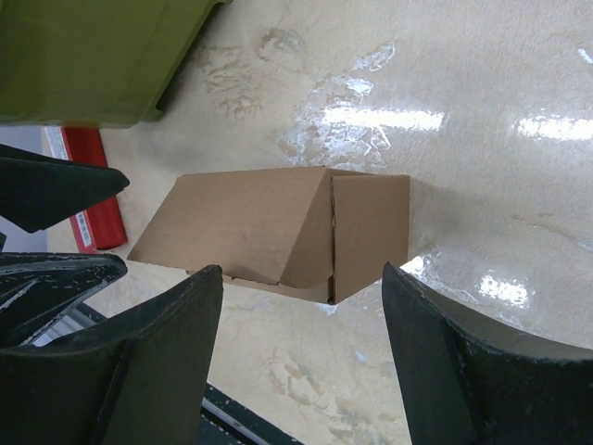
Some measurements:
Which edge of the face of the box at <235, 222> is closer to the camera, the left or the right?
The right edge
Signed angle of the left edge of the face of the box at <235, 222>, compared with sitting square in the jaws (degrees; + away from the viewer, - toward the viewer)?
27
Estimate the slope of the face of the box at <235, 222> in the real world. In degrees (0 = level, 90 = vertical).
40 degrees
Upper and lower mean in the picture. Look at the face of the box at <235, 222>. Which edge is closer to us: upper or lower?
The lower edge
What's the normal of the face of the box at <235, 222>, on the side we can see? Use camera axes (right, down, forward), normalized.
[-0.47, -0.55, -0.69]
